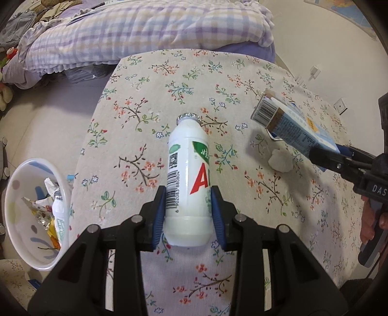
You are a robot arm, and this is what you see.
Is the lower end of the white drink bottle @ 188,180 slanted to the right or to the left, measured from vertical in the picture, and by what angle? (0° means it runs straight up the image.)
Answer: To the left by 1°.
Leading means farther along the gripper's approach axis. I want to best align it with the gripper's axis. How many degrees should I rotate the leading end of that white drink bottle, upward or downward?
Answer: Turn it downward by 48°.
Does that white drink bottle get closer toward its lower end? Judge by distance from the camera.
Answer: Yes.
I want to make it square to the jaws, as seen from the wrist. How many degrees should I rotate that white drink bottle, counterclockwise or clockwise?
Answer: Turn it counterclockwise by 1°.
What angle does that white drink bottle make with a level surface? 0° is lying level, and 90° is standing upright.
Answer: 0°.
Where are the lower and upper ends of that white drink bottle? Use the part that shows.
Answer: 187,246 and 189,113
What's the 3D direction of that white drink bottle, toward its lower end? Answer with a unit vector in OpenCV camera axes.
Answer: x=0.00, y=0.91, z=-0.42
